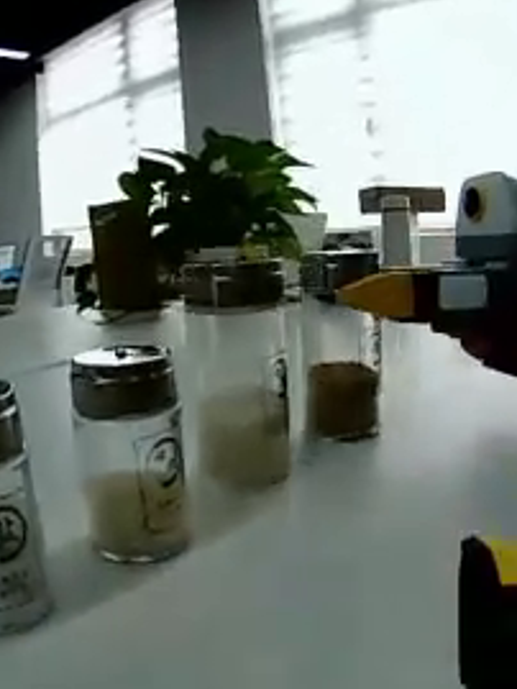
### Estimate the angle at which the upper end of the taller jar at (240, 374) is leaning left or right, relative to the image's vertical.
4° left.

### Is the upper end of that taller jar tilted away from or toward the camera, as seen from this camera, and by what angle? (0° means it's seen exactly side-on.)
13° toward.

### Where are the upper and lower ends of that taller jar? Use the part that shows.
(230, 259) and (248, 489)

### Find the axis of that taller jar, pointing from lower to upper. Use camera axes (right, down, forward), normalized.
[-0.08, -0.98, -0.16]

